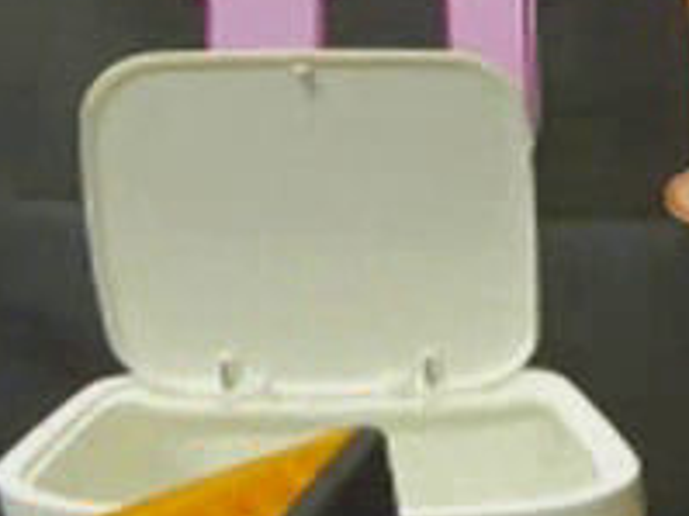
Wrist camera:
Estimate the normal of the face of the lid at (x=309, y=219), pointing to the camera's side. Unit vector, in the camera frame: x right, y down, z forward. x=-0.04, y=0.23, z=-0.97
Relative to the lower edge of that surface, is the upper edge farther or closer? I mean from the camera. closer
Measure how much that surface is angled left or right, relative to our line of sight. 4 degrees left
